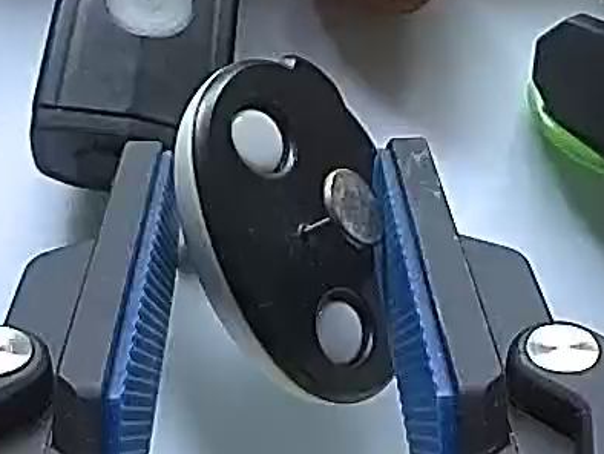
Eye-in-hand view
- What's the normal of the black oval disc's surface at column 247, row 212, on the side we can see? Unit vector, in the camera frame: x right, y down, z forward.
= [0.61, -0.25, -0.75]
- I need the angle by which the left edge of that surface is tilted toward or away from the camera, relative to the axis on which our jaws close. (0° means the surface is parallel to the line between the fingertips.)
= 35 deg toward
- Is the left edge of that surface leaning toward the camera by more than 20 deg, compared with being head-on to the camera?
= yes
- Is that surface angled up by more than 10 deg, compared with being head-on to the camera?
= yes
